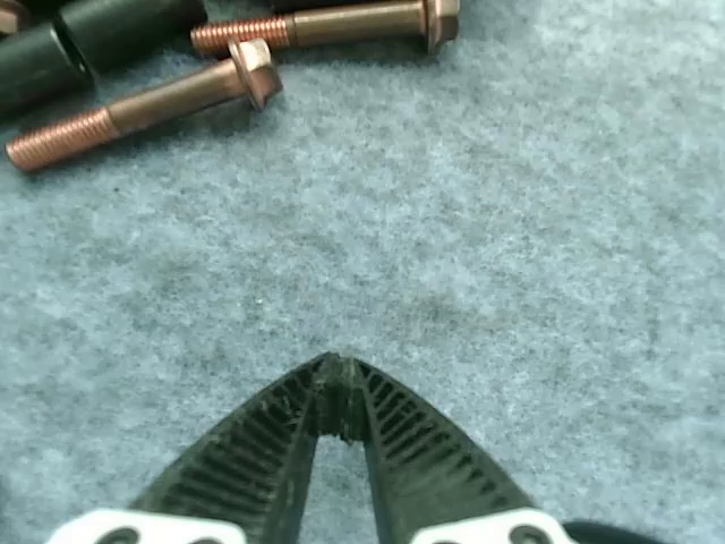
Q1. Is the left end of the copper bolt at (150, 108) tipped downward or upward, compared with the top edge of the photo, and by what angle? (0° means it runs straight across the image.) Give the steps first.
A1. Ends: left (10, 161); right (274, 63)
Result: Downward by 20°

